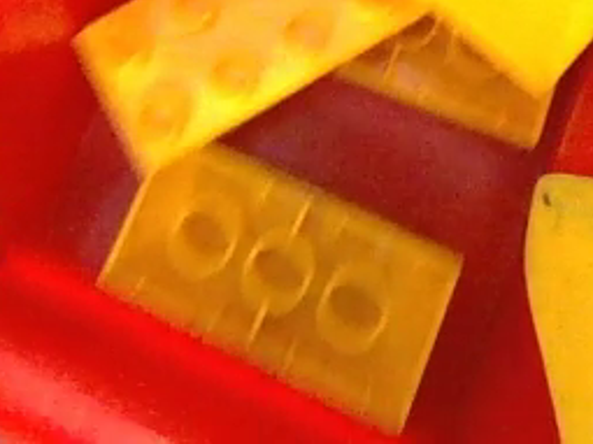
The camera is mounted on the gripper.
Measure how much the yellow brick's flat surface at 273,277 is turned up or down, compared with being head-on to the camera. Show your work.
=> Normal (right, down, forward): (-0.06, 0.10, -0.99)
Result: Down by 9°.
